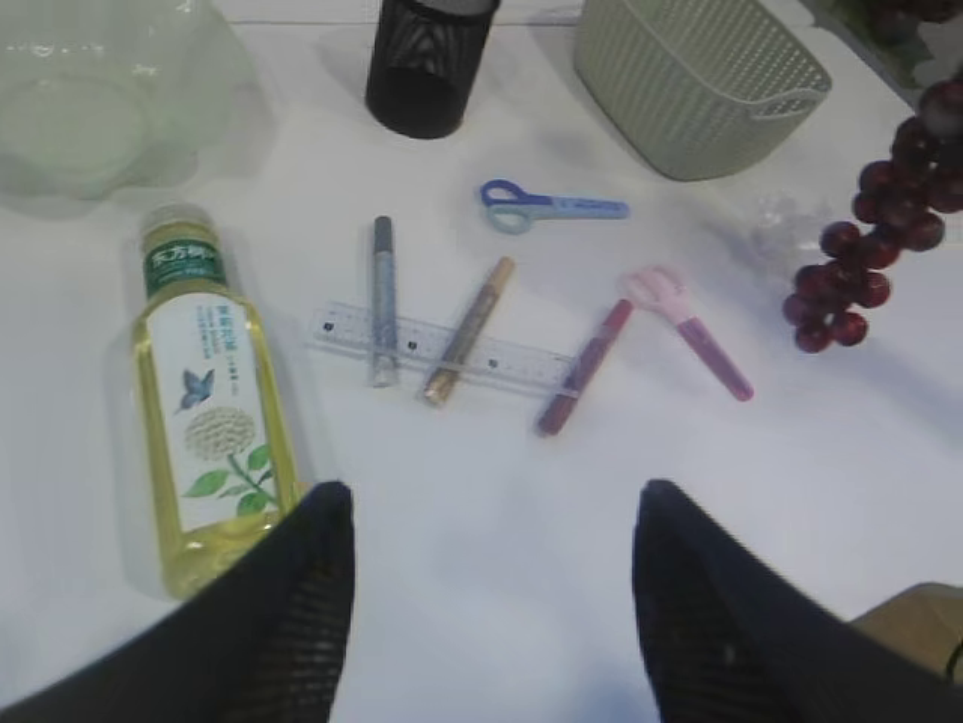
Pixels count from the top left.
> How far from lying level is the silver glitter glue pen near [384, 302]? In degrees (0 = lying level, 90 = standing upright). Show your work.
Ends: upper [383, 217]; lower [385, 386]
Axis, lower to upper (right, down, forward): (-0.08, -0.82, 0.56)
Up: (0.27, -0.55, -0.79)
Result: 1 degree
